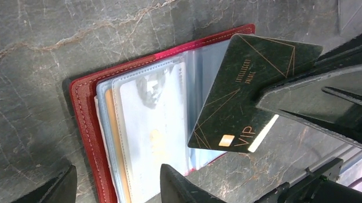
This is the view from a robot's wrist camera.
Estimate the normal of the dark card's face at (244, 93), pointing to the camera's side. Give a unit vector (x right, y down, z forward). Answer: (0.17, 0.52, -0.84)
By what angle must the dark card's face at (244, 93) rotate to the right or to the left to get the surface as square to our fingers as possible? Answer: turn it right by 2 degrees
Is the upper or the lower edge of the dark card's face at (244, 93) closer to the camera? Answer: upper
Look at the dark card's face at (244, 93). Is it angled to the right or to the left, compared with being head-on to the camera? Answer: right
